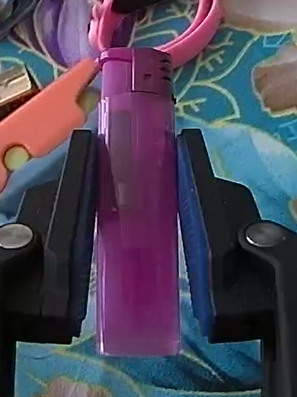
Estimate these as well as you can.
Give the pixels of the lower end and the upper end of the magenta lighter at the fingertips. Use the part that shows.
(137, 356) and (137, 48)
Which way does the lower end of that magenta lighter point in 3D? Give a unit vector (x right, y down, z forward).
[0.01, 1.00, -0.09]
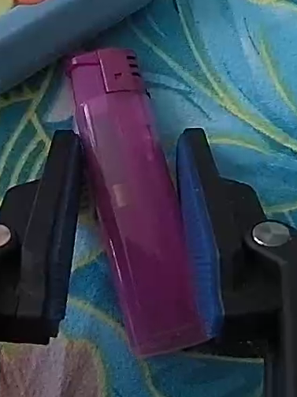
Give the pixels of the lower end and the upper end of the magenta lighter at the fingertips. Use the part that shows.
(167, 352) and (103, 49)
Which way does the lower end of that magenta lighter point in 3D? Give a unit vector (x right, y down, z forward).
[0.21, 0.97, -0.14]
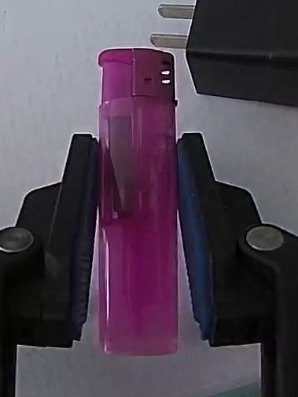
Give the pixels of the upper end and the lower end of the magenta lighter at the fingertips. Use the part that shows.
(140, 48) and (137, 356)
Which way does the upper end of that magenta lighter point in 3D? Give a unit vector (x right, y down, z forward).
[0.01, -1.00, -0.01]
